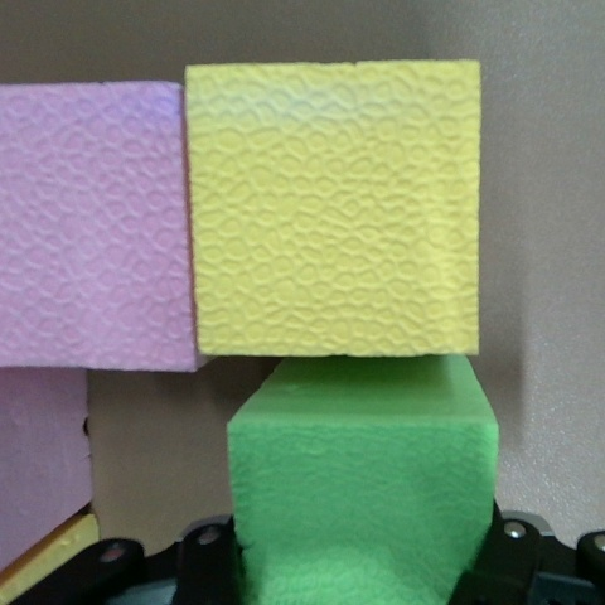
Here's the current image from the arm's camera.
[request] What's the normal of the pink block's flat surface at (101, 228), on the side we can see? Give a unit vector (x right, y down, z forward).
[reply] (-0.23, 0.10, -0.97)
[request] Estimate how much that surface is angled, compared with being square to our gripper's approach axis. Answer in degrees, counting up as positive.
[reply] 1
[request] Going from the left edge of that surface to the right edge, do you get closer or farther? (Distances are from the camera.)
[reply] closer
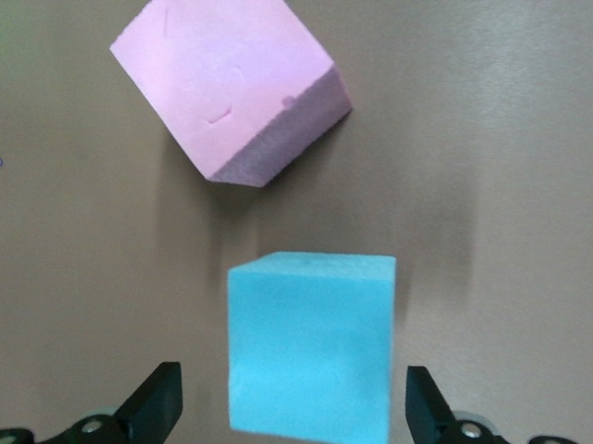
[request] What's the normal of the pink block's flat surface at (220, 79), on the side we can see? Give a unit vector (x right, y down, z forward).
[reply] (-0.25, 0.04, -0.97)
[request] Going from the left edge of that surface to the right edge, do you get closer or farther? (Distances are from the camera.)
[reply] closer
